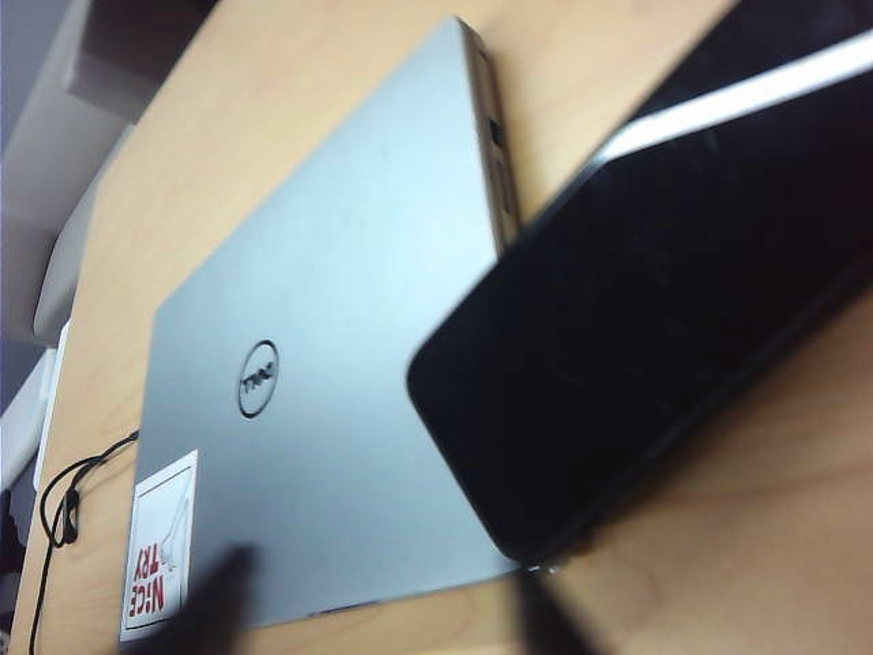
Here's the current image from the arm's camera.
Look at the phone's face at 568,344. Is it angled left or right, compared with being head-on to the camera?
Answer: Left
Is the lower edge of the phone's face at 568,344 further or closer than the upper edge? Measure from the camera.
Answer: Closer
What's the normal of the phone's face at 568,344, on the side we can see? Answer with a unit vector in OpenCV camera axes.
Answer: (-0.56, -0.31, -0.77)
